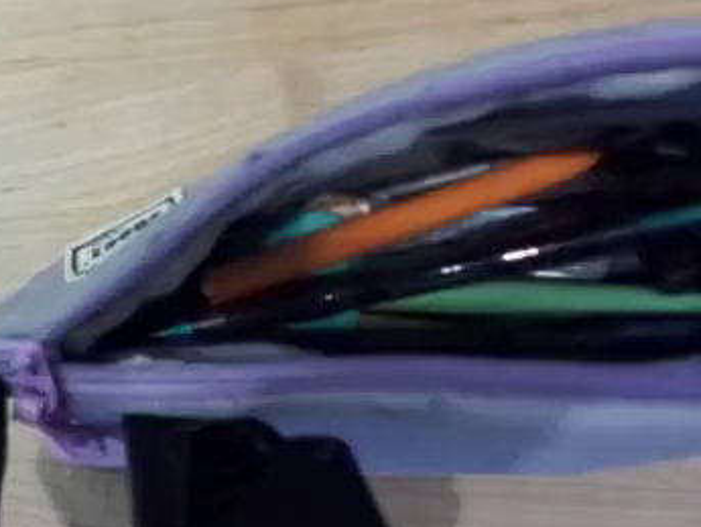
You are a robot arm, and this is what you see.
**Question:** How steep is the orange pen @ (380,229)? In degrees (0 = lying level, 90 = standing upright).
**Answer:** 4 degrees.

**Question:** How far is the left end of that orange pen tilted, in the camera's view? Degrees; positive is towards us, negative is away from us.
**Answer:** 12

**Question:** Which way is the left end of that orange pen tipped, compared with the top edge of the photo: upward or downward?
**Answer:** Downward.

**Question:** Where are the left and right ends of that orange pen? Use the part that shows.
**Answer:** (204,294) and (596,150)

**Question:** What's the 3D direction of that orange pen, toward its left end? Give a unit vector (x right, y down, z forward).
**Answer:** [-0.93, 0.34, -0.15]

